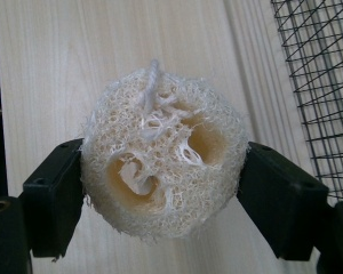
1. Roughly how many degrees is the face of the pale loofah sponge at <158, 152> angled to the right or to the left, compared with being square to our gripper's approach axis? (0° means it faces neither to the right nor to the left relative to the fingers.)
1 deg right.
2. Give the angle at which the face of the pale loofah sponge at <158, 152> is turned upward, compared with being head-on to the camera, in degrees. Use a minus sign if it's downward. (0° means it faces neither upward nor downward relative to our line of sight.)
-10
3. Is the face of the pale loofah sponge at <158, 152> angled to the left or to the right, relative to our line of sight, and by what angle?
6 deg right.
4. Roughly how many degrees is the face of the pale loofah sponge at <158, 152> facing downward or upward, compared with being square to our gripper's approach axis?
12 deg up.
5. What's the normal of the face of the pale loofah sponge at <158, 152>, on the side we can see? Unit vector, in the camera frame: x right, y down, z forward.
(0.16, 0.11, -0.98)
